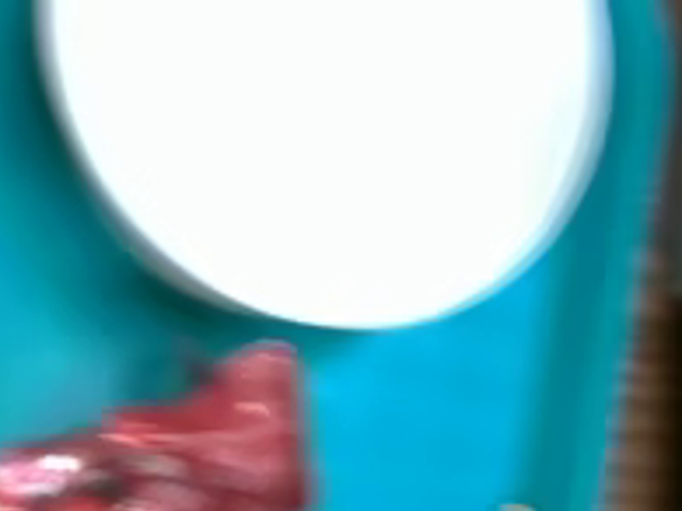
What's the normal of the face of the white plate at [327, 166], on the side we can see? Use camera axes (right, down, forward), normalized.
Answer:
(0.41, -0.25, -0.88)
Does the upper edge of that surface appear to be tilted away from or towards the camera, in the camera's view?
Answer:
away from the camera
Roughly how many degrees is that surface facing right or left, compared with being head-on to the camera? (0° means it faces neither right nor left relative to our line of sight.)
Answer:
25 degrees right
